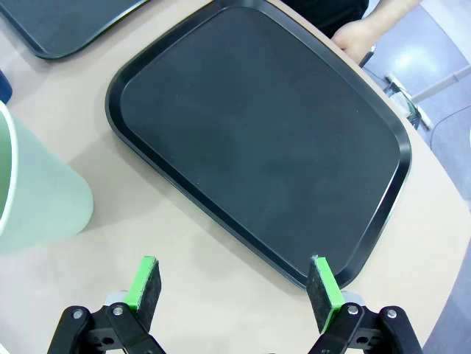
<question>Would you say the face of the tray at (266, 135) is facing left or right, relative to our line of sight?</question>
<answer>Right.</answer>
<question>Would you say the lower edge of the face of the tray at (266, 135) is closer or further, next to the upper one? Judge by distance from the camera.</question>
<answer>Closer.</answer>
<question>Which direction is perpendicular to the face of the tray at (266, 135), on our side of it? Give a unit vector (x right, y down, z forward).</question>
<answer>x=0.21, y=-0.17, z=-0.96</answer>
